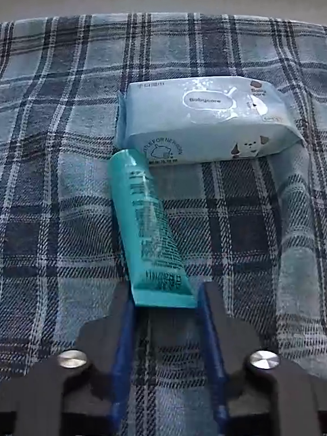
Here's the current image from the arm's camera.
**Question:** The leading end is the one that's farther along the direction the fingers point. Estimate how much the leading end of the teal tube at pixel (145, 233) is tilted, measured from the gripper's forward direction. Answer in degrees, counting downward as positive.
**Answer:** -46

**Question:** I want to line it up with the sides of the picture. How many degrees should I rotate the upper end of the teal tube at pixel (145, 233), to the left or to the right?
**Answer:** turn it to the right by 17°

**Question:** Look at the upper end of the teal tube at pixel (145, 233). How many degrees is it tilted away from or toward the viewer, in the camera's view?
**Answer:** away from the viewer by 24°

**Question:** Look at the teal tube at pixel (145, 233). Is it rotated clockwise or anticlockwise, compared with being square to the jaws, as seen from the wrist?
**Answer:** anticlockwise

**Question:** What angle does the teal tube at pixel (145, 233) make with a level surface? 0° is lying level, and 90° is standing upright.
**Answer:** 6°

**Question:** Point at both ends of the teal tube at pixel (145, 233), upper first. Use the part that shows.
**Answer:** (121, 150) and (170, 315)

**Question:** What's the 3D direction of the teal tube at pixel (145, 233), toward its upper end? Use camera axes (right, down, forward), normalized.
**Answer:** [-0.29, -0.86, 0.41]

